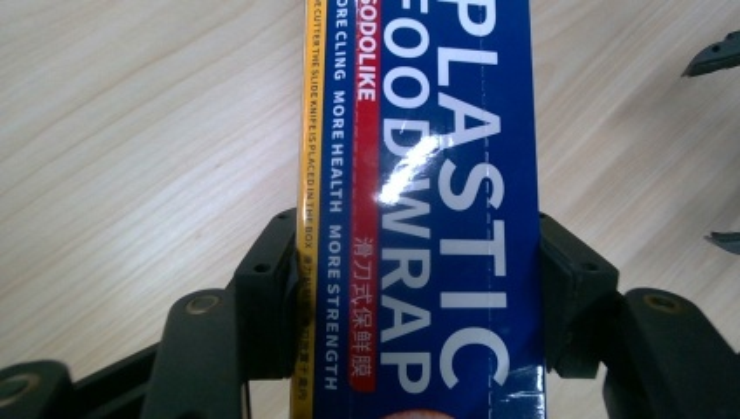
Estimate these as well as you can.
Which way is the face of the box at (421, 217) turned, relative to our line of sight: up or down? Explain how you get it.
Normal (right, down, forward): (0.05, -0.17, -0.98)
Result: Up.
